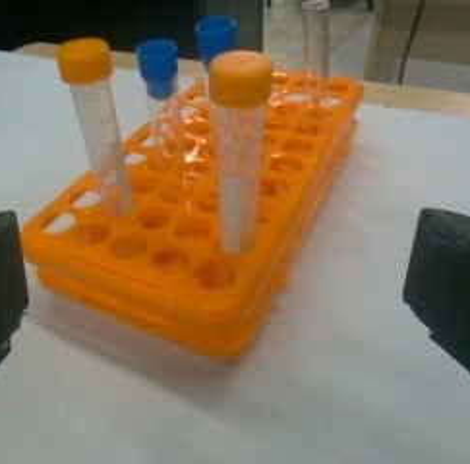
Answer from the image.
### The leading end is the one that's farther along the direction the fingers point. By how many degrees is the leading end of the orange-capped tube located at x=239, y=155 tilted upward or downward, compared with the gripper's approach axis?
64 degrees down.

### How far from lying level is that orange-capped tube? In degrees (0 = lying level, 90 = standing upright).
87 degrees.

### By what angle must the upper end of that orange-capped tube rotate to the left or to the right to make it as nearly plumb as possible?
Turn it 1 degree left.

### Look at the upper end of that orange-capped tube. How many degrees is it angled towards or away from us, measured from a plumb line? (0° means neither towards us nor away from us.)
3 degrees towards.

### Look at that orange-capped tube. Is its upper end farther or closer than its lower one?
Closer.

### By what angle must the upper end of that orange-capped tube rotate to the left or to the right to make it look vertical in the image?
Turn it 1 degree left.

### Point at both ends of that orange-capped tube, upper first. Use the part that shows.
x=240, y=50 and x=237, y=252

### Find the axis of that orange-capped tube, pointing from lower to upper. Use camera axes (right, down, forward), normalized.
(0.01, -0.72, -0.69)

